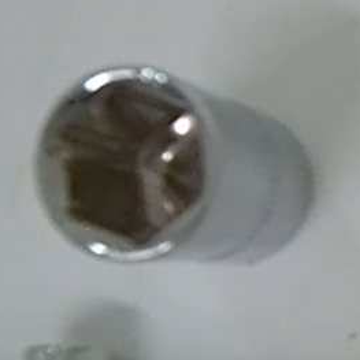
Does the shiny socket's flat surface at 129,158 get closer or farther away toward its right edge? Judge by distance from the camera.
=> closer
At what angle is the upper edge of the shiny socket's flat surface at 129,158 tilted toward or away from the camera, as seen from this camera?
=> away by 1 deg
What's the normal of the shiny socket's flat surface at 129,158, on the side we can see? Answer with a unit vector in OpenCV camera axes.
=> [-0.30, 0.00, -0.96]
